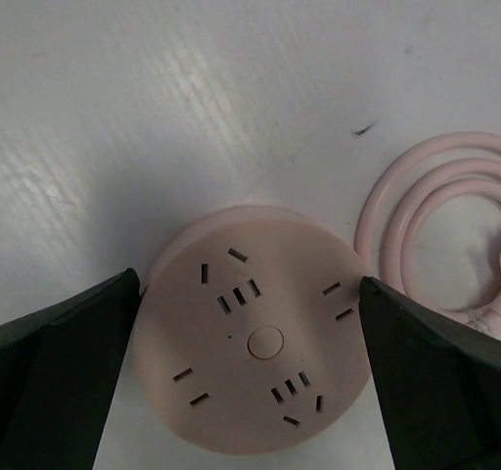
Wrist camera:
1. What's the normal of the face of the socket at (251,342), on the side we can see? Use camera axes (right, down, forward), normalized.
[0.15, 0.16, -0.98]
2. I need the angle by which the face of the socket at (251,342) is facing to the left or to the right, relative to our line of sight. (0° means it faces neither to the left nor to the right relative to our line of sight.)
10° to the right
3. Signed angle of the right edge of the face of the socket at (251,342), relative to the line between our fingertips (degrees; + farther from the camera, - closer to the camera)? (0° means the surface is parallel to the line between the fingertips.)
11
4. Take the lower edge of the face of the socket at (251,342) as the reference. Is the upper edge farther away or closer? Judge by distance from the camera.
closer
